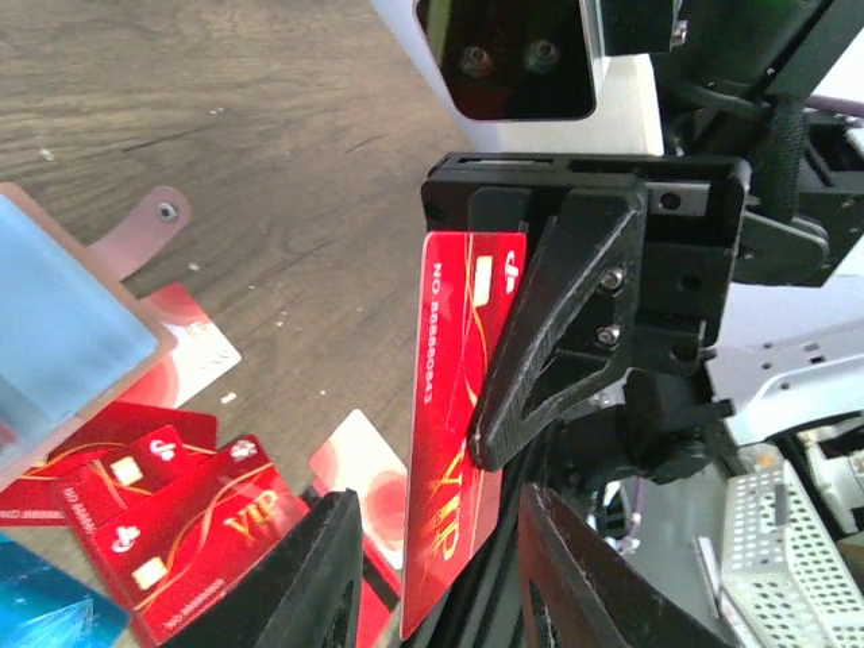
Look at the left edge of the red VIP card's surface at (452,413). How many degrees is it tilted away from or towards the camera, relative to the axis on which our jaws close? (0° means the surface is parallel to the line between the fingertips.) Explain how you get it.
Normal (right, down, forward): x=0.86, y=0.14, z=-0.50
Line between the fingertips: x=1.00, y=-0.01, z=-0.02
Result: Towards the camera by 60 degrees.

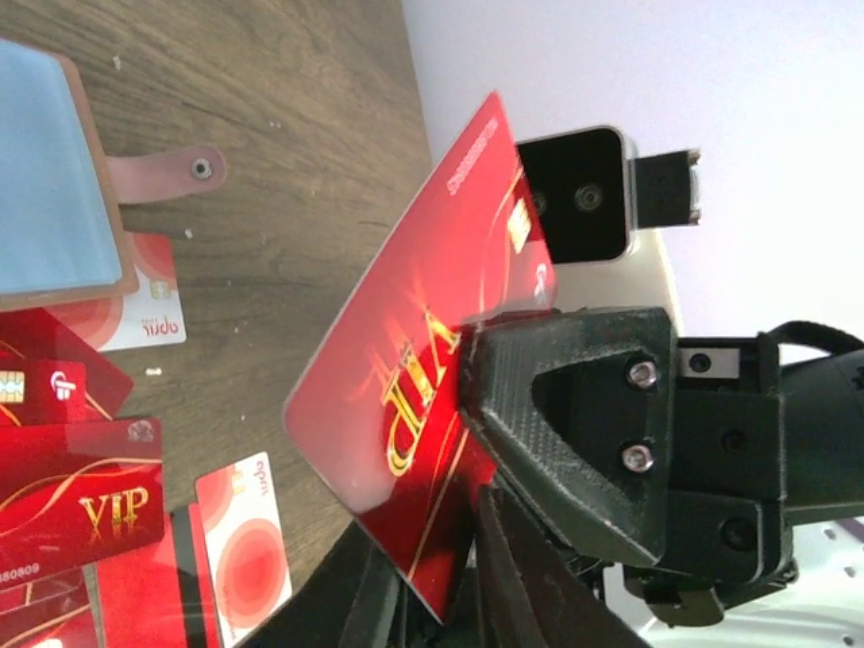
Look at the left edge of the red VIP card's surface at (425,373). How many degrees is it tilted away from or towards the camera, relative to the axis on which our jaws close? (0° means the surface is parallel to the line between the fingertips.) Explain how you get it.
Normal (right, down, forward): x=0.85, y=-0.05, z=-0.53
Line between the fingertips: x=1.00, y=-0.01, z=-0.02
Result: Towards the camera by 59 degrees.

